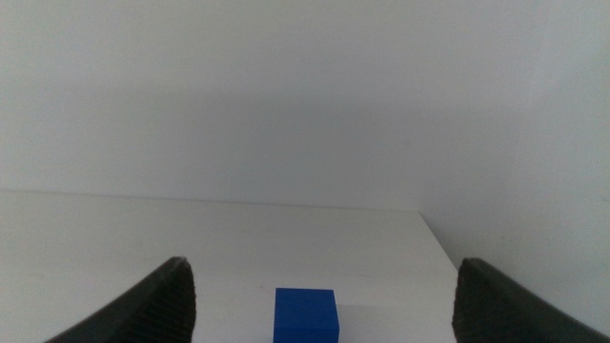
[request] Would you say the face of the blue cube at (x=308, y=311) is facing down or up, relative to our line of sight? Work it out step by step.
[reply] Normal (right, down, forward): x=0.05, y=-0.94, z=-0.33
Result: up
